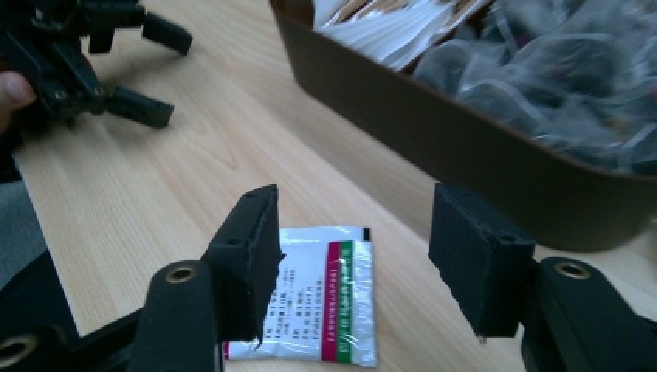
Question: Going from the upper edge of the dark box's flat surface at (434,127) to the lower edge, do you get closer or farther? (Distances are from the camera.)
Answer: Farther.

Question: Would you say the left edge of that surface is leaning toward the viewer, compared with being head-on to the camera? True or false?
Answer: False.

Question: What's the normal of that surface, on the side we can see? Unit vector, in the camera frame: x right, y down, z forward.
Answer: (-0.74, 0.63, -0.24)

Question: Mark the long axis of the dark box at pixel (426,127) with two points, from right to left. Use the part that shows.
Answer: (628,245) and (258,29)

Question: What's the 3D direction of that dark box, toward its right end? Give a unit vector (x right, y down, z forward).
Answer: (0.65, 0.56, -0.52)

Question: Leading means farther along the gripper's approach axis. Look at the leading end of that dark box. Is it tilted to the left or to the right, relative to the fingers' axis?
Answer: Left.

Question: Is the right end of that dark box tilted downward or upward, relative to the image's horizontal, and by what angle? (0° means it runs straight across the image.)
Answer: Down by 30 deg.

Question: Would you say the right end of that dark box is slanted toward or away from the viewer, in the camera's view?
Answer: Toward.

